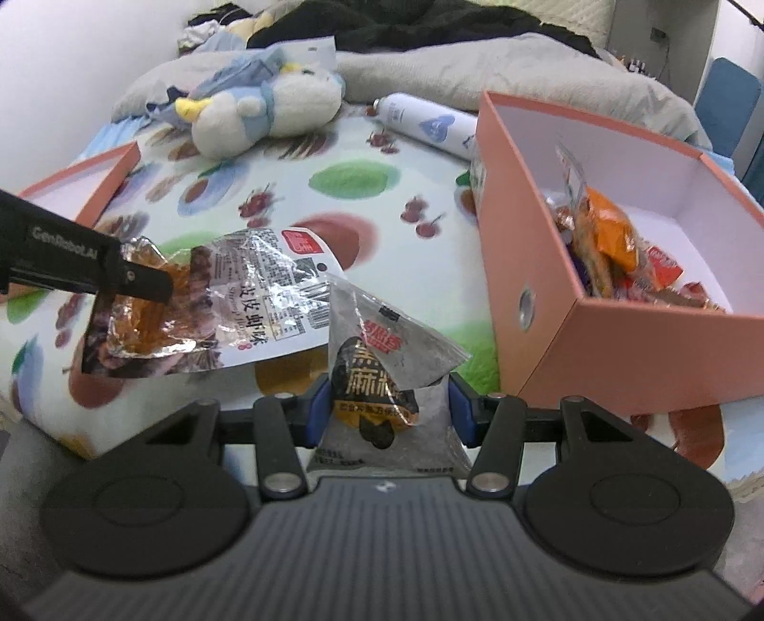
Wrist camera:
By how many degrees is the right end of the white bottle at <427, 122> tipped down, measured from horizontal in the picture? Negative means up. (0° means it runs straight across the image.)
22

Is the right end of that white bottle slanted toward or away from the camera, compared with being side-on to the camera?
toward

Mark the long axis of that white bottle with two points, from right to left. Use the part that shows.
<478, 144> and <374, 103>

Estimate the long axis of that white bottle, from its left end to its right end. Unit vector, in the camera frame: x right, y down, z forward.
(0.71, 0.57, -0.41)

